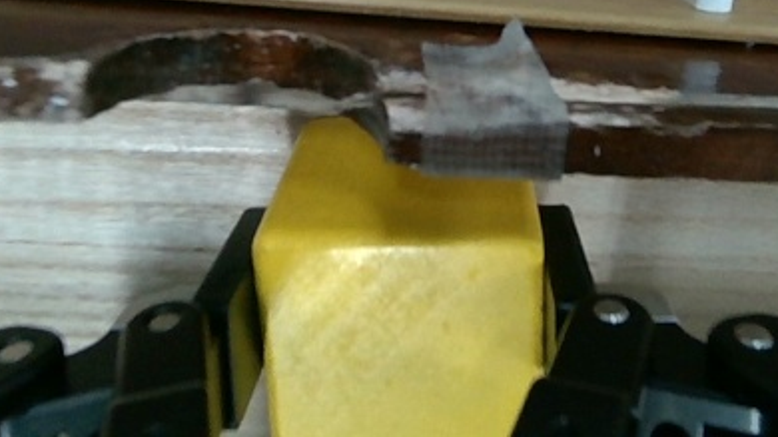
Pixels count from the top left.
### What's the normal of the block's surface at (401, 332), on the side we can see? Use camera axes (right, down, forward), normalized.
(-0.02, 0.46, -0.89)

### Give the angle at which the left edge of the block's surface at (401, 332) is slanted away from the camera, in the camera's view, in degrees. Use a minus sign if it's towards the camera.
0

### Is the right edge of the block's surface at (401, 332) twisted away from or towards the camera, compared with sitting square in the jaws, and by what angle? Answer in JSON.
{"direction": "away", "degrees": 3}

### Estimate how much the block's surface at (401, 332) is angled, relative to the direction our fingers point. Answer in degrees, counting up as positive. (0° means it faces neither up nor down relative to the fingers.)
-3

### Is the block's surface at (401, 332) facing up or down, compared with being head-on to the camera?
Down

